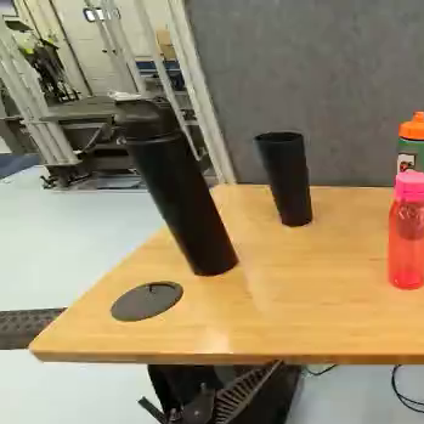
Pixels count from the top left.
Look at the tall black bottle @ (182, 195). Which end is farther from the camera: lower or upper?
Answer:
Lower.
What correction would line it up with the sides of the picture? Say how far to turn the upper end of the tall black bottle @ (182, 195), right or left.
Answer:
Turn it 27 deg right.
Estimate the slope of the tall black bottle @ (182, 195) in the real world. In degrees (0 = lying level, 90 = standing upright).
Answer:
87 deg.
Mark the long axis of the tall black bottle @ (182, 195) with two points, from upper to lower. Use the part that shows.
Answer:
(133, 98) and (222, 272)
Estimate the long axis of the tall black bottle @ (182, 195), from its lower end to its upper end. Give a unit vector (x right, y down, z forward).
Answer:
[-0.32, -0.87, -0.36]
